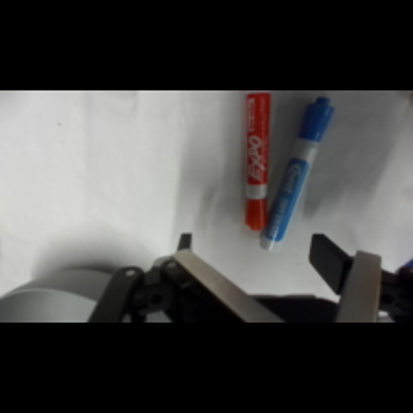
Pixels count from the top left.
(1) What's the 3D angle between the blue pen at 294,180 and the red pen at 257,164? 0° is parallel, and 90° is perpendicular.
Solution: 16°
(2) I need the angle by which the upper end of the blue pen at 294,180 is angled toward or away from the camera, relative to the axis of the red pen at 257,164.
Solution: 6° away from the camera
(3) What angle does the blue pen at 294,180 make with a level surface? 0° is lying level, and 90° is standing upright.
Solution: 3°
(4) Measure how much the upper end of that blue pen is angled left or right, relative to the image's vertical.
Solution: 20° right
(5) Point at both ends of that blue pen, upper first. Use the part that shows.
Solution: 324,98 and 269,250
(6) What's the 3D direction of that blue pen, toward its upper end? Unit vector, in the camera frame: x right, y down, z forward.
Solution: [0.24, -0.93, -0.27]
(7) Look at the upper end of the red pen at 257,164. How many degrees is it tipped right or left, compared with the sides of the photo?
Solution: 1° right
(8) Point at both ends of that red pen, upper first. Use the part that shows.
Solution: 259,90 and 255,229
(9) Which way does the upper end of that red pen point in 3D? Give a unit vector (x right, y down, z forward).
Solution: [-0.04, -0.96, -0.28]
